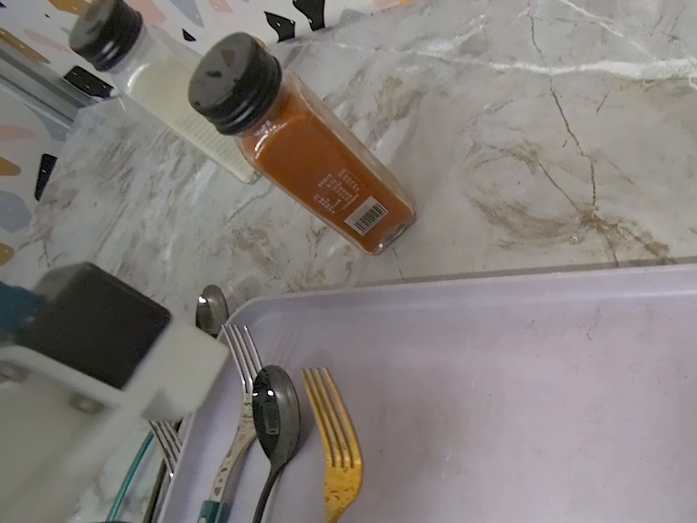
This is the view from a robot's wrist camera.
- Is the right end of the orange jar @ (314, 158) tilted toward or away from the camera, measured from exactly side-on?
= Away from the camera.
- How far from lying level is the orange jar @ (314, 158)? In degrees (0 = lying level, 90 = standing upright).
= 86 degrees.
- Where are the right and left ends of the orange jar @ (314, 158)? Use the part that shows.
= (400, 236) and (203, 56)
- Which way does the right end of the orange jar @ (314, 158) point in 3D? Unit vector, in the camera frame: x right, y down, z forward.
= x=0.70, y=0.51, z=0.50
